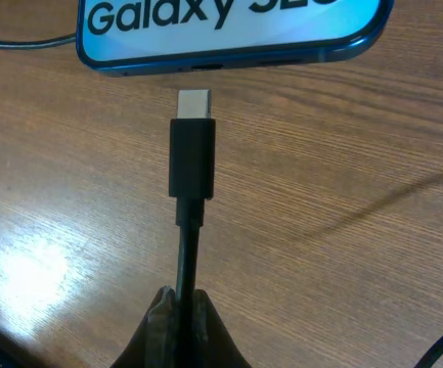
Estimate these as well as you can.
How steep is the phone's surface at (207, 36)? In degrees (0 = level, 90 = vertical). 7 degrees.
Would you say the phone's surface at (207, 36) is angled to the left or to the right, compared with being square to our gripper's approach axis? Left.
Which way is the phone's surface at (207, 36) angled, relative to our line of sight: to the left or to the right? Left.
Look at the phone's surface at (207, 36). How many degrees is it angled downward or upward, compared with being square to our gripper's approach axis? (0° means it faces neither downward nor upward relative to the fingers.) Up by 24 degrees.
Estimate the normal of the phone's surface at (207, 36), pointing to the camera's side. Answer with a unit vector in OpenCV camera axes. [-0.28, 0.00, -0.96]
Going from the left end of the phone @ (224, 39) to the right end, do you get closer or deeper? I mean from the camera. Closer.
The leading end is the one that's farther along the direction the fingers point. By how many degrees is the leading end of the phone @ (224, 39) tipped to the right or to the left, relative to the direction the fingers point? Left by 68 degrees.
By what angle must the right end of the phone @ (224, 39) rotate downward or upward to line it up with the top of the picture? Turn it down by 2 degrees.
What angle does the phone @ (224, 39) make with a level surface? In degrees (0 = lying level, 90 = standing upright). 3 degrees.
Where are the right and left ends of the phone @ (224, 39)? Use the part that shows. (387, 34) and (76, 45)
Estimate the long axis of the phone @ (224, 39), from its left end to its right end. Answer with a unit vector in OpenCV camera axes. [0.96, 0.12, -0.27]
